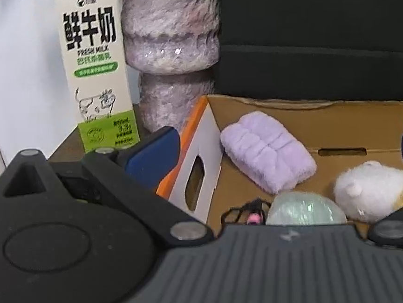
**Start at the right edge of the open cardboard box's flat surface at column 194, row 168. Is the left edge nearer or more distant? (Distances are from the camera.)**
Nearer

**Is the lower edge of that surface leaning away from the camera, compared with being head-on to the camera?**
No

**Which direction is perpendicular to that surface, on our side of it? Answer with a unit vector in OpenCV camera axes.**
(0.92, -0.16, -0.35)

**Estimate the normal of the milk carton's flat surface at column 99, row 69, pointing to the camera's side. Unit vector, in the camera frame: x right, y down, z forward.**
(0.40, 0.48, -0.78)

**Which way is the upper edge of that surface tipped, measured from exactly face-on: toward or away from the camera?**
Toward the camera

